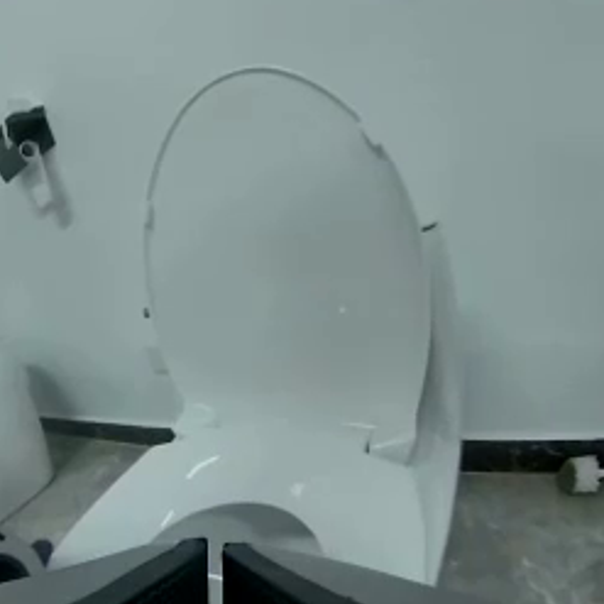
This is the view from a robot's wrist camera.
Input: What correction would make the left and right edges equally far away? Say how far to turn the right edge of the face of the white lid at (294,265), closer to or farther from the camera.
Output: Turn it 22 degrees farther from the camera
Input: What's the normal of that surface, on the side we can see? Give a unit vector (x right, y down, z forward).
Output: x=-0.36, y=0.16, z=-0.92
